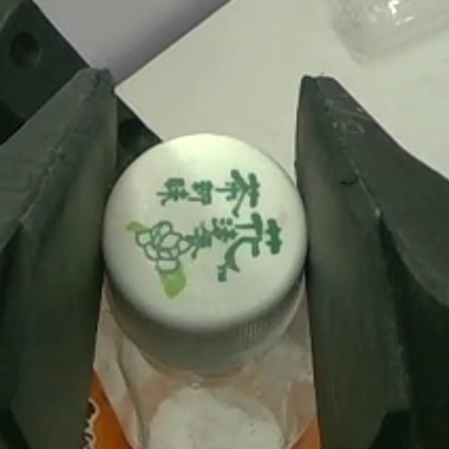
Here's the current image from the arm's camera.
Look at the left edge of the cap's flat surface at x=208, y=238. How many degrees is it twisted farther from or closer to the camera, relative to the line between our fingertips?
Farther by 3 deg
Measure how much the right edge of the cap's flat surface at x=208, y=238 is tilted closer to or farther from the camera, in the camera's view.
Closer by 4 deg
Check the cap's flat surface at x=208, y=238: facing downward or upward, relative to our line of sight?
Up
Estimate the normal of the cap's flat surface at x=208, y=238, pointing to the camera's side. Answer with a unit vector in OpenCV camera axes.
(-0.05, -0.35, -0.93)
